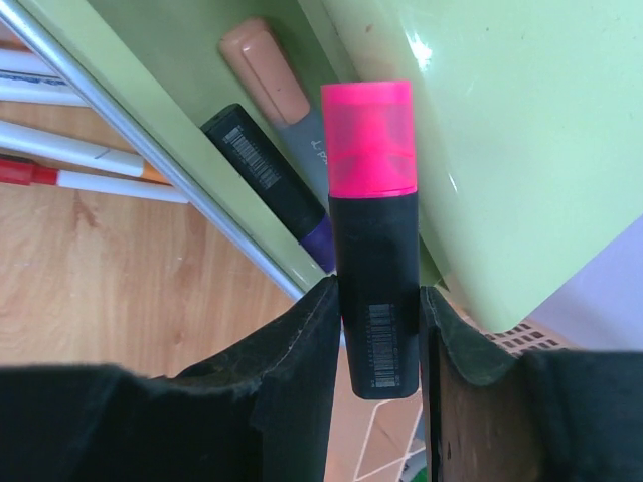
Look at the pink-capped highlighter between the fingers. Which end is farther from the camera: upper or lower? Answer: lower
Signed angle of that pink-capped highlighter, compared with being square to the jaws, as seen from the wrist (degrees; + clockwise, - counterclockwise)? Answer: -2
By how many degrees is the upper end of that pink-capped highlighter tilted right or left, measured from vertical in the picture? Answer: 4° left
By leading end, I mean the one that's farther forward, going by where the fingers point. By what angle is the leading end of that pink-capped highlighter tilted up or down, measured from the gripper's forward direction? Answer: 59° up
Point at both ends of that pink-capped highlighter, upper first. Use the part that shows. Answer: (365,82) and (386,398)
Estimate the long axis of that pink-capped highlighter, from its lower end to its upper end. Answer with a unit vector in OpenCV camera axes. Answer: (-0.10, -0.94, -0.33)
